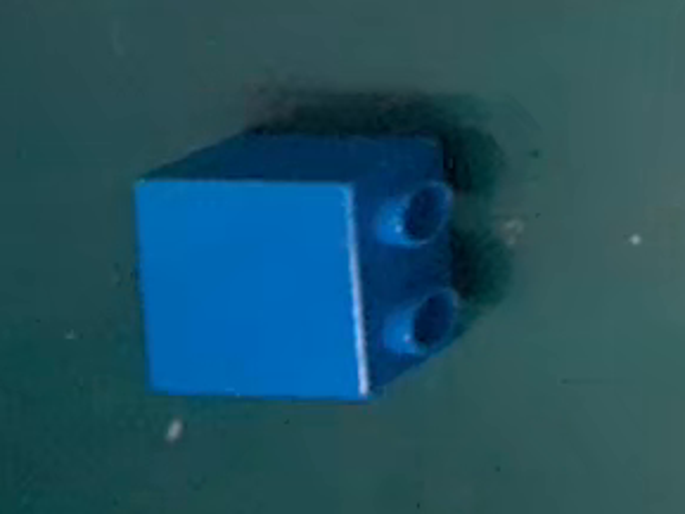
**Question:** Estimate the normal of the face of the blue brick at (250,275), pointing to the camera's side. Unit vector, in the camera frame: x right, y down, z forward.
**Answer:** x=-0.70, y=0.34, z=-0.63

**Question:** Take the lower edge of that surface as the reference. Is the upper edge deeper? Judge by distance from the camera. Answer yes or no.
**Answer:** No

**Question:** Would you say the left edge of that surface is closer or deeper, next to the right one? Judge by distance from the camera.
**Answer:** Deeper

